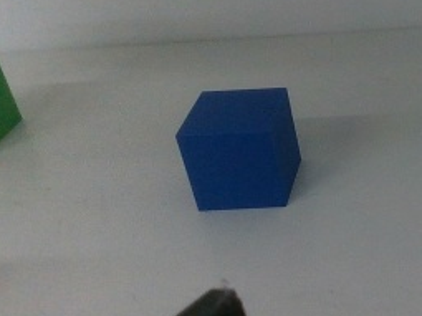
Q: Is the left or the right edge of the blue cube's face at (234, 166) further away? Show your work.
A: Normal (right, down, forward): [-0.21, 0.56, -0.80]
Result: The left edge
